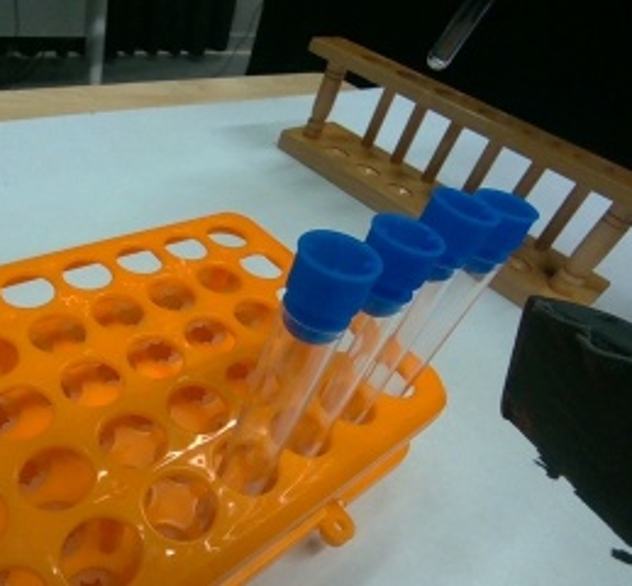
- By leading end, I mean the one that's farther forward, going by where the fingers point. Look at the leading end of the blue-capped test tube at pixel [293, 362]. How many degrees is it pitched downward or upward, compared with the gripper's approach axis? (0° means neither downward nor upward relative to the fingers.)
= 67° down.
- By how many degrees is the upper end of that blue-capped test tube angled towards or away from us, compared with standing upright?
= 1° towards.
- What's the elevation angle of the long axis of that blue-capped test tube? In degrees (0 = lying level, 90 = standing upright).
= 89°.
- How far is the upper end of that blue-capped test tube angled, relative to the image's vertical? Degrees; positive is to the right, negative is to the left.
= 23
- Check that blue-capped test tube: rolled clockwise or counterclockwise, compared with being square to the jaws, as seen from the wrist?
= CW.
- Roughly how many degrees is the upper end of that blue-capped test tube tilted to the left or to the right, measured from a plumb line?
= 1° left.
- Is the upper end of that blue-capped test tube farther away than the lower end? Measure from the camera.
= No.
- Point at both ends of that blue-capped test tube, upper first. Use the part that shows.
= [347, 235] and [237, 490]
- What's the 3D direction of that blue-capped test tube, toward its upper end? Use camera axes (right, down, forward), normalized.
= x=0.31, y=-0.75, z=-0.59
